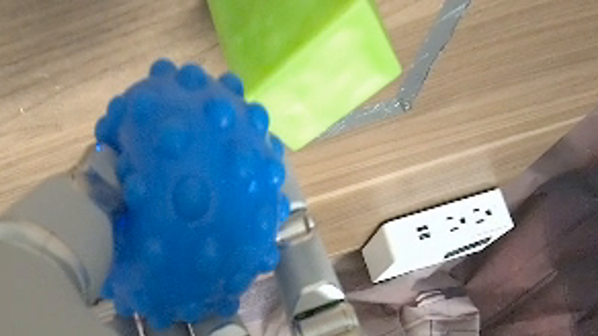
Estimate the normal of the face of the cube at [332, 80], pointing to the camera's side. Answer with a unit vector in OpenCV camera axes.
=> x=0.33, y=0.81, z=-0.49
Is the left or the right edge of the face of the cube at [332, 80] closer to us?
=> Left
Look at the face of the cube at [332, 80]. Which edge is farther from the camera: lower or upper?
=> Lower
